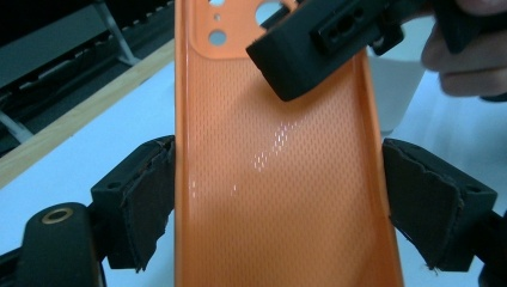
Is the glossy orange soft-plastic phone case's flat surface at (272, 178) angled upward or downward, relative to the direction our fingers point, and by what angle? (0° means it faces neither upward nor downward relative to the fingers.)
32° up
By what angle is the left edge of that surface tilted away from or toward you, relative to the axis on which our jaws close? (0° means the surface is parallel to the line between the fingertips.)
0°
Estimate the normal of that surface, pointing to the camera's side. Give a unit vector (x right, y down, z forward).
[0.00, -0.26, -0.97]
